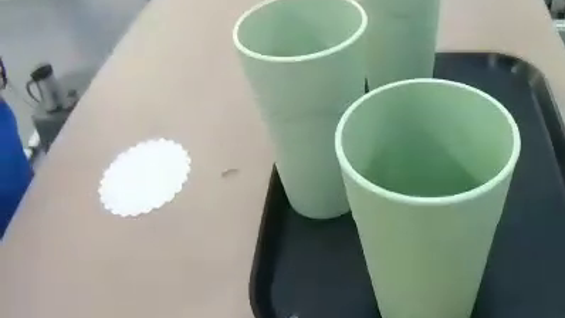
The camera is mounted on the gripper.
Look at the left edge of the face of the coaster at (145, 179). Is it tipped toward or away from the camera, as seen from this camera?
away
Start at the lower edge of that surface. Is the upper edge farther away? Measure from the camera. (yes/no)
yes
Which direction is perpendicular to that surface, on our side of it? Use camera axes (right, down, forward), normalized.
(-0.18, -0.71, -0.68)
